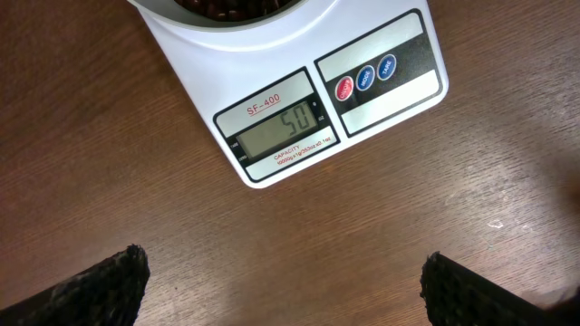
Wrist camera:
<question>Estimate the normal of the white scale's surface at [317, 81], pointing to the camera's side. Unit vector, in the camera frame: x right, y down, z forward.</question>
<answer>x=0.03, y=0.36, z=-0.93</answer>
